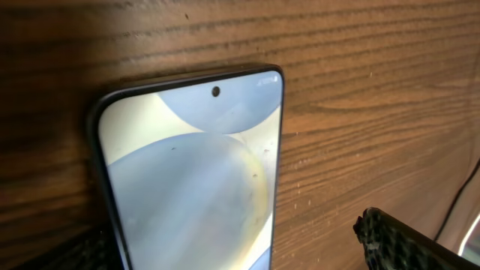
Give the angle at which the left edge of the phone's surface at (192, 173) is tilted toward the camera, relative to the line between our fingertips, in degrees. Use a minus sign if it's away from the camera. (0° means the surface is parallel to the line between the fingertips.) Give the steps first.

Normal (right, down, forward): (0.56, 0.29, -0.78)
Line between the fingertips: (1.00, 0.01, 0.00)
Result: 34

